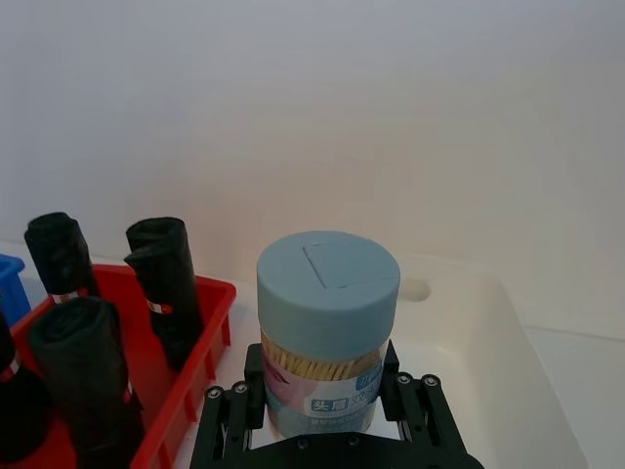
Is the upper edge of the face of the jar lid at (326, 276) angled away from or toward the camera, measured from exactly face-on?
Away
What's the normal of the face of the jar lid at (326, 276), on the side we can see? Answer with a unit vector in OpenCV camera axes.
[0.06, -0.87, -0.50]
